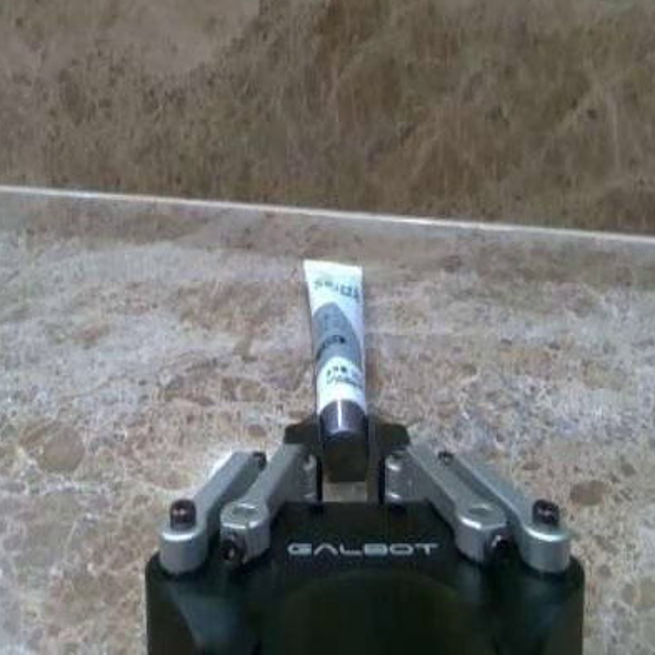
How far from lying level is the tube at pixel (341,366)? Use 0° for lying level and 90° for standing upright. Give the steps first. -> Ends: upper (333,256); lower (349,481)
Axis, lower to upper (right, down, forward): [-0.03, -0.53, 0.85]
Up: [-0.17, 0.50, -0.85]
Result: 78 degrees.
